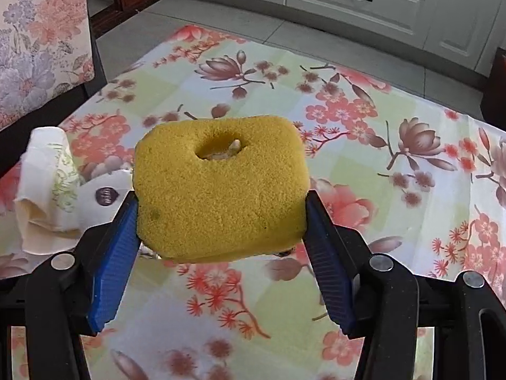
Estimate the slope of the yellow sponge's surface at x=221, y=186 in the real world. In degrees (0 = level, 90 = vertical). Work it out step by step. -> Normal (right, down, forward): [0.06, -0.36, -0.93]
Up: [0.04, -0.55, -0.83]
Result: 13°
